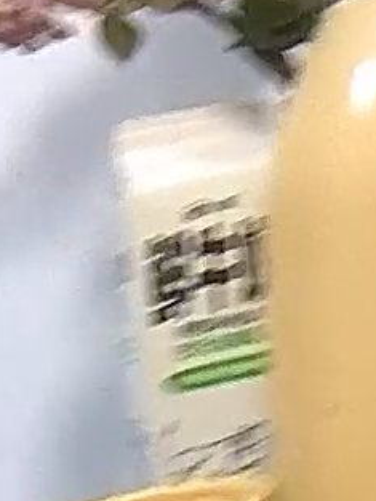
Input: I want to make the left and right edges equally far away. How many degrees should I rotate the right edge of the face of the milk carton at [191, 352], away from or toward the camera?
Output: 0°.
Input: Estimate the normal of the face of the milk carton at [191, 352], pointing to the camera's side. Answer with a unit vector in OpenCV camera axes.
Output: x=-0.01, y=-0.06, z=-1.00
